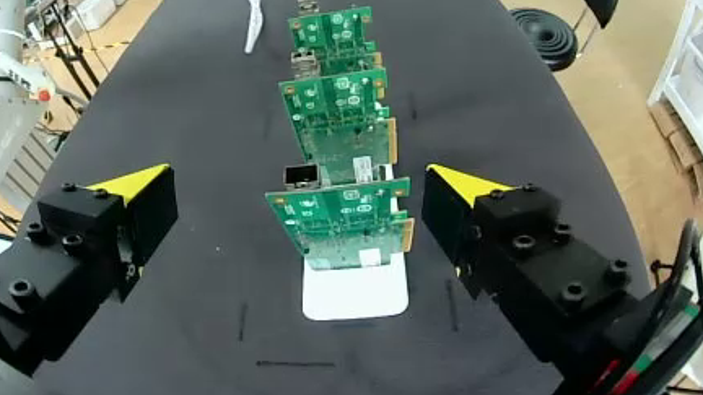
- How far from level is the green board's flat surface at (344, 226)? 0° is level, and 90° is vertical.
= 90°.
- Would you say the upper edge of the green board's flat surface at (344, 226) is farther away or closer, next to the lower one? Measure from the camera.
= Closer.
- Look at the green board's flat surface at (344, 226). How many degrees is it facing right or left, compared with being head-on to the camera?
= 7° right.
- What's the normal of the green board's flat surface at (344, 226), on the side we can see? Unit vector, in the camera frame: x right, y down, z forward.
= (0.06, 0.87, -0.49)
